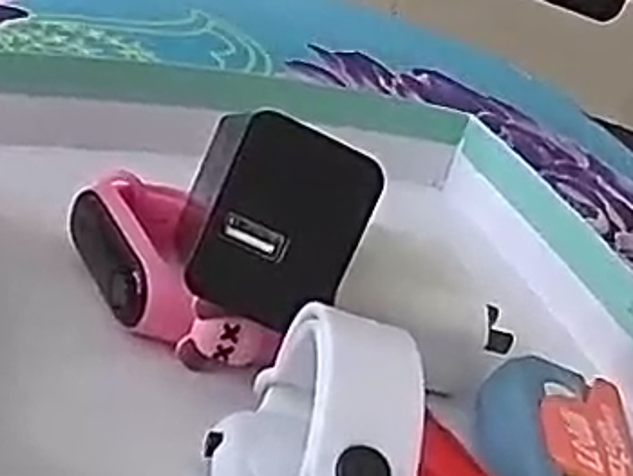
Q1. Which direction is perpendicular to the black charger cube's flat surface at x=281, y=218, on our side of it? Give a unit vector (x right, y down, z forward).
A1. (0.21, 0.12, -0.97)

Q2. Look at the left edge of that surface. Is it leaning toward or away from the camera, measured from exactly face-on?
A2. toward

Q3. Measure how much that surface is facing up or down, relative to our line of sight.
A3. 6° down

